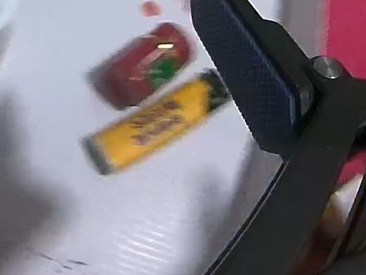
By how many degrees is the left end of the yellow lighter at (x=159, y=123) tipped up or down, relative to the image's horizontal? 32 degrees down
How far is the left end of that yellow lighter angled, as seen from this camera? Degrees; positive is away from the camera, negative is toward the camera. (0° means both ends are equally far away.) -26
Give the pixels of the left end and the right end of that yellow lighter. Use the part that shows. (x=93, y=161) and (x=221, y=81)
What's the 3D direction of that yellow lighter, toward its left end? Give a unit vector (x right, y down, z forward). [-0.73, 0.51, -0.45]
